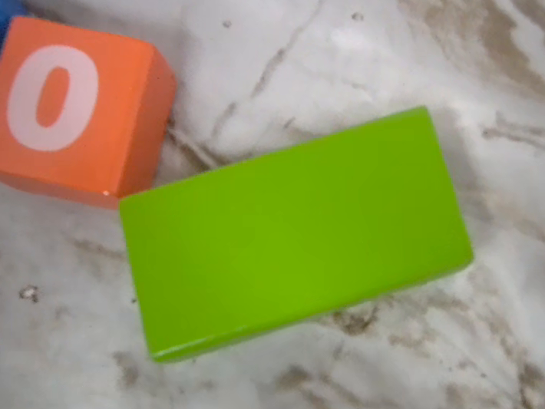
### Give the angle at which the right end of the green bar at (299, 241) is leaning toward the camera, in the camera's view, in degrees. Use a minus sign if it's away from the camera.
3

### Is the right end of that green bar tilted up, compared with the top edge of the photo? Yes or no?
Yes

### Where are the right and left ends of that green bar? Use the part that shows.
(458, 194) and (132, 290)

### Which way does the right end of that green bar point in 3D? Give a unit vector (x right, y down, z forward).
[0.96, -0.27, -0.08]

